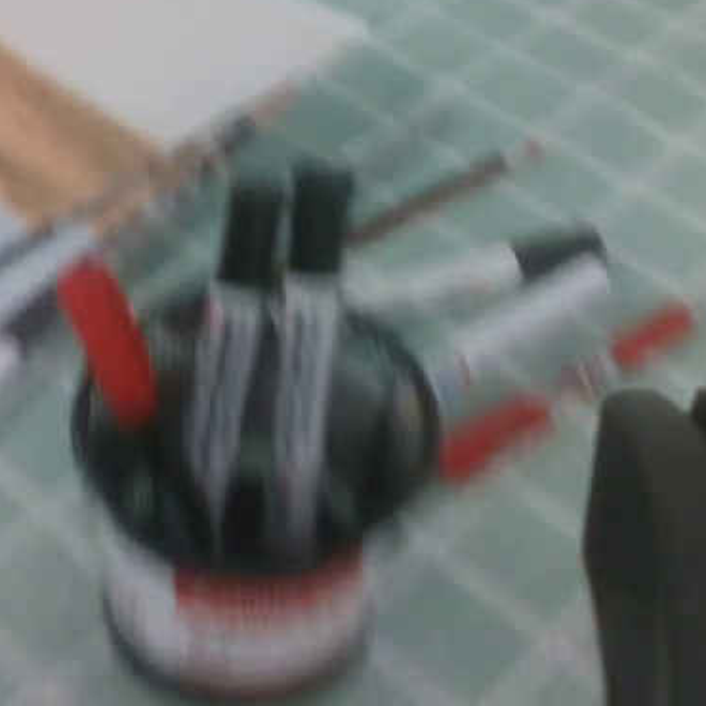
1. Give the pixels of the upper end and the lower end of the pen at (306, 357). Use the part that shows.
(325, 165) and (287, 555)
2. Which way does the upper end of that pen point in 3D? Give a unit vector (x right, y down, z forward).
[0.10, -0.97, -0.23]
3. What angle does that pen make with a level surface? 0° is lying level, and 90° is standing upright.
53 degrees
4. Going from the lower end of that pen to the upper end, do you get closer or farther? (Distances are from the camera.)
closer
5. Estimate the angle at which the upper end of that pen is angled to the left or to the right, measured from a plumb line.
3 degrees to the left
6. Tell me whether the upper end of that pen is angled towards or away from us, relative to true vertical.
away from us
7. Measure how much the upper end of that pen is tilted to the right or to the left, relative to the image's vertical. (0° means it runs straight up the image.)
5 degrees to the right
